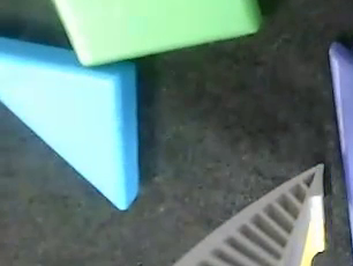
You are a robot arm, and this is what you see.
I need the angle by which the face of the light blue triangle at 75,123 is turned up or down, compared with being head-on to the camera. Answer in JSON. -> {"direction": "down", "degrees": 27}
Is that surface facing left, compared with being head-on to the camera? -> Yes
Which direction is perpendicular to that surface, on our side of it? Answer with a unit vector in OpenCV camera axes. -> (-0.31, 0.43, -0.85)
